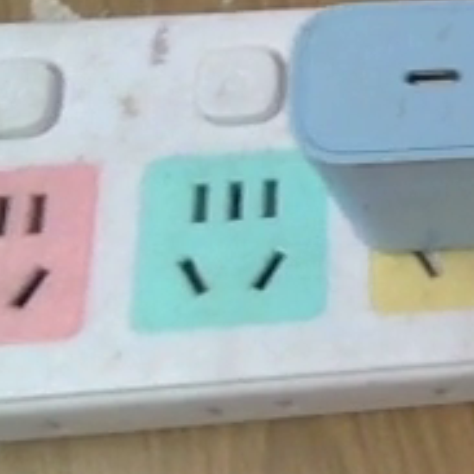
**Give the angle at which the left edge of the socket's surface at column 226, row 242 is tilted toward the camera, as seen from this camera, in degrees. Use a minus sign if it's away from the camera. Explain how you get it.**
Normal (right, down, forward): (-0.32, -0.32, -0.89)
Result: -20

